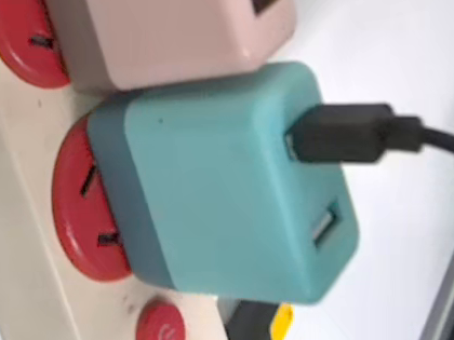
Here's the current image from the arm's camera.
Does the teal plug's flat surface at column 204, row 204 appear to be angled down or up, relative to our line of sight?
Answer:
down
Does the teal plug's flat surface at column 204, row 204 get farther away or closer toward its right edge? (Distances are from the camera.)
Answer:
closer
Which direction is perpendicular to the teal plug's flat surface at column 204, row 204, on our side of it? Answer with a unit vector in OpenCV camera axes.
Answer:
[-0.45, 0.44, -0.78]
